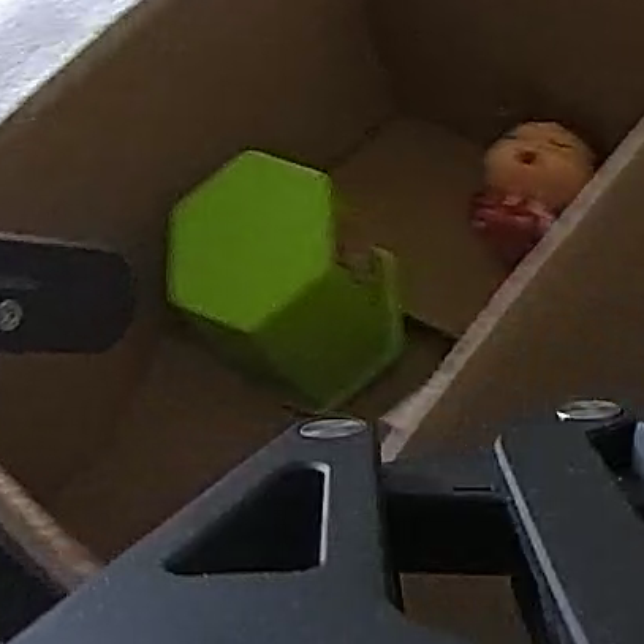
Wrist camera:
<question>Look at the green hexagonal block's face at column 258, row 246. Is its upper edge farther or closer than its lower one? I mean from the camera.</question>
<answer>Farther</answer>
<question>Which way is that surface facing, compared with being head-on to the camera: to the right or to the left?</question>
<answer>To the left</answer>
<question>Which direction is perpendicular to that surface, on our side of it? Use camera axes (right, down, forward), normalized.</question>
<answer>[-0.35, -0.44, -0.82]</answer>
